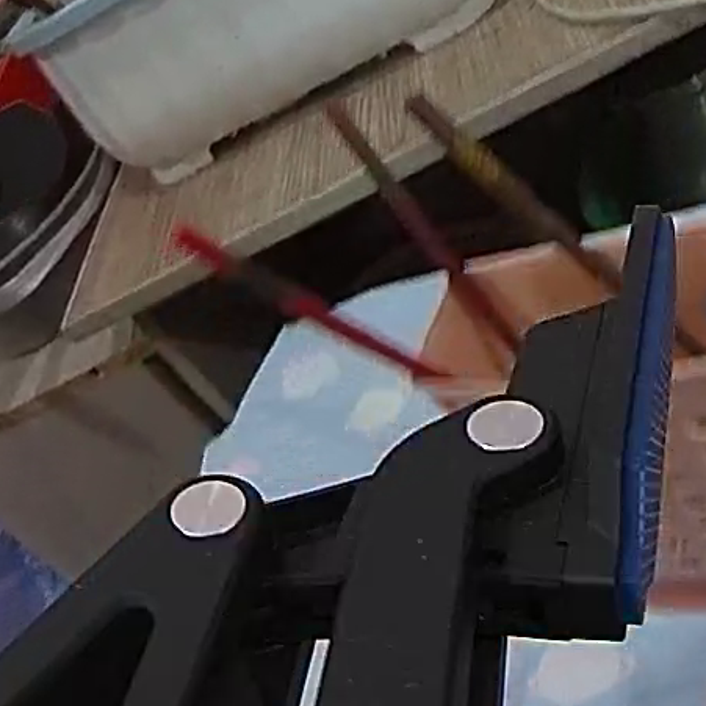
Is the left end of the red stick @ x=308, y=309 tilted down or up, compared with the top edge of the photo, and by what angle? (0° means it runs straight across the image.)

29 degrees up.

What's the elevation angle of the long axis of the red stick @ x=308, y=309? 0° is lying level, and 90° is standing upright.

68 degrees.

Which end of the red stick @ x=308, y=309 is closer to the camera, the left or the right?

The left end.

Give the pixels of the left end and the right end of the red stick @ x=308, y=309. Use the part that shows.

x=173, y=230 and x=446, y=381

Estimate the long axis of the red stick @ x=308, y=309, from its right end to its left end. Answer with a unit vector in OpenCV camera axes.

[-0.79, -0.38, -0.48]

